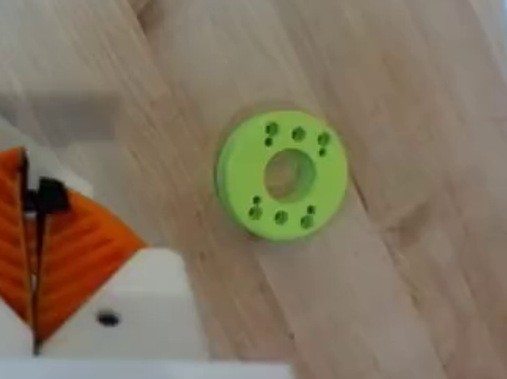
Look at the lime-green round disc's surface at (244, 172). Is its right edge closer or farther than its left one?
Farther.
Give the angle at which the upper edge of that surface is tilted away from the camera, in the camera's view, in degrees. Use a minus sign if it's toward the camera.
-6
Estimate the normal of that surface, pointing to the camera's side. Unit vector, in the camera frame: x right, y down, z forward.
(0.47, 0.13, -0.87)
